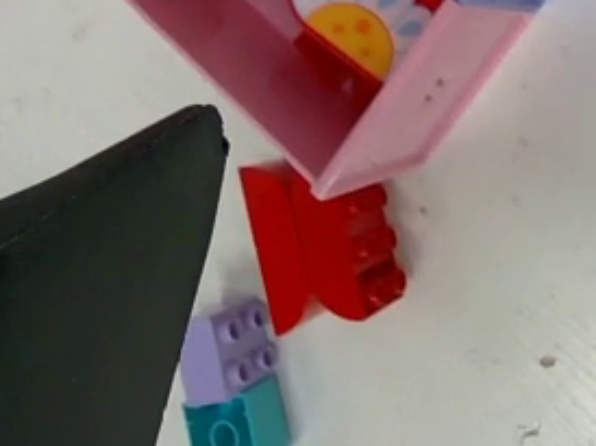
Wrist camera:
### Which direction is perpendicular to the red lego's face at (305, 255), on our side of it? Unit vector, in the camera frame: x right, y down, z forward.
(-0.50, 0.14, -0.85)

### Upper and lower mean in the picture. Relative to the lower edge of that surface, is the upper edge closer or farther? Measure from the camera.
Closer.

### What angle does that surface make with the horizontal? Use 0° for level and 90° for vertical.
3 degrees.

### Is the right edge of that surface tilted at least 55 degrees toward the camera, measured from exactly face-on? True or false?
False.

